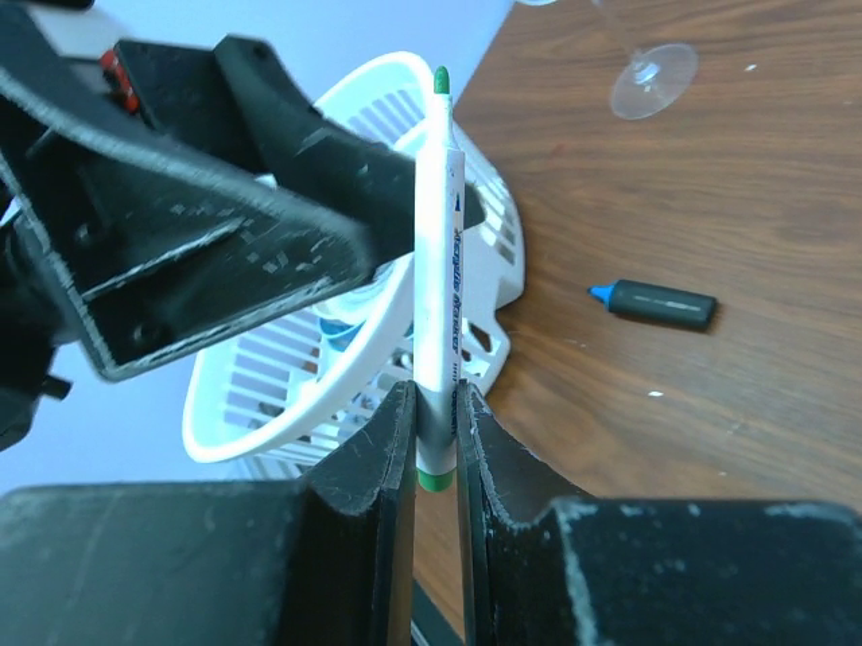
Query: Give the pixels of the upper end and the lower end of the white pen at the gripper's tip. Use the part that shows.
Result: 444,67 and 432,490
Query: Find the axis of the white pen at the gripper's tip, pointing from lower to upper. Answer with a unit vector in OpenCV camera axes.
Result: (0.03, -0.99, -0.12)
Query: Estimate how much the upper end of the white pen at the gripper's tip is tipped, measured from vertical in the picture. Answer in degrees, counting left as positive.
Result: -2
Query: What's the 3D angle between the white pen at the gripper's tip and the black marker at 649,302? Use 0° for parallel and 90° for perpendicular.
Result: 84 degrees
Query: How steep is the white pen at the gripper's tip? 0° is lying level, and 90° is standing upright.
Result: 27 degrees
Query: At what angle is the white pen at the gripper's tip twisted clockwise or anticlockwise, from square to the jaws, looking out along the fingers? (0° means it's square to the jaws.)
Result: 2 degrees clockwise
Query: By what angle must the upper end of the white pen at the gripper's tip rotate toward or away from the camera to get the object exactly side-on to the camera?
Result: turn it 3 degrees away from the camera
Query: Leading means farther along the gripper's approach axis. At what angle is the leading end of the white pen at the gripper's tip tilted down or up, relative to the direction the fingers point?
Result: 48 degrees up
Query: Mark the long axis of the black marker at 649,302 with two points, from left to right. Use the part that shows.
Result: 588,290 and 714,316
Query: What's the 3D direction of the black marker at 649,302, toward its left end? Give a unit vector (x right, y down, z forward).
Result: (-0.63, -0.22, 0.75)
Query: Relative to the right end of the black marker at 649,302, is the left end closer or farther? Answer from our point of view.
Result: farther
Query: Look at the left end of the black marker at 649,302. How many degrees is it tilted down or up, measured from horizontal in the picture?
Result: 12 degrees up
